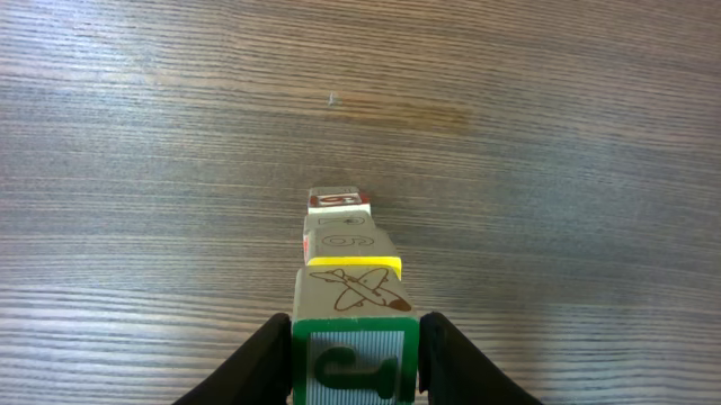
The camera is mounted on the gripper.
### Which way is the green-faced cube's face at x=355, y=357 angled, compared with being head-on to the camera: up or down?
down

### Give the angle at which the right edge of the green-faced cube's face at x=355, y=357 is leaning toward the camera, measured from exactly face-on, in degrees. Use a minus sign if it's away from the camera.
-3

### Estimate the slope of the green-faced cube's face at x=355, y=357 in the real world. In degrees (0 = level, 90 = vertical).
5°

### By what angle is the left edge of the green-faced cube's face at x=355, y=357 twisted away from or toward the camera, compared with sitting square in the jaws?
toward the camera by 3°

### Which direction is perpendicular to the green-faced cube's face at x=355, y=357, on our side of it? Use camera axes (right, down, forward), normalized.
[0.06, 0.15, -0.99]

